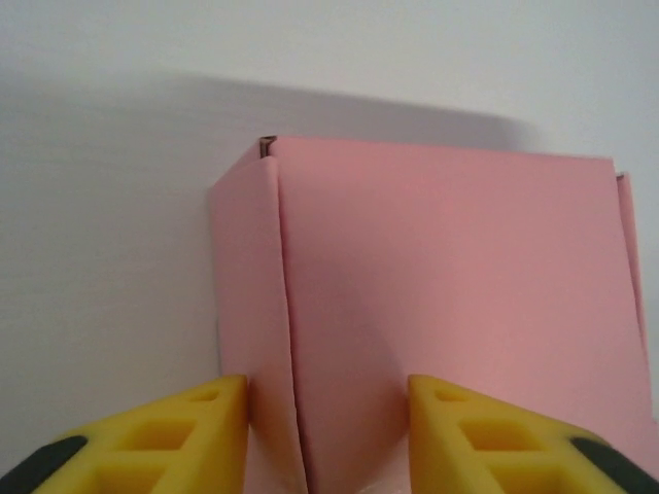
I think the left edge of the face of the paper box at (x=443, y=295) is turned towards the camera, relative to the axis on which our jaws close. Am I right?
Yes
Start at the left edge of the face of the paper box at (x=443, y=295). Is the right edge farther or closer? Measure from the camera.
Farther
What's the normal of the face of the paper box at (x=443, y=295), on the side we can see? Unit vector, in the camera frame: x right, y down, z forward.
x=0.46, y=-0.09, z=-0.88
